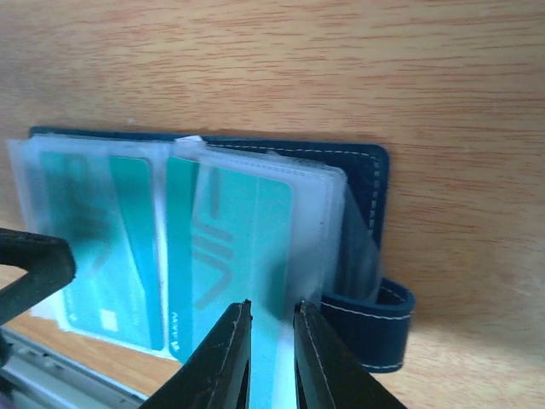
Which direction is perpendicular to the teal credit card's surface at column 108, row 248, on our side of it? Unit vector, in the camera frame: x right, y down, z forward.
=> [-0.32, 0.26, -0.91]
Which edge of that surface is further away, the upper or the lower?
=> Lower
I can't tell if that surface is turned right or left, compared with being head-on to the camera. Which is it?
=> Left
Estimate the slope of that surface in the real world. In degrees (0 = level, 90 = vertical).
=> 5 deg
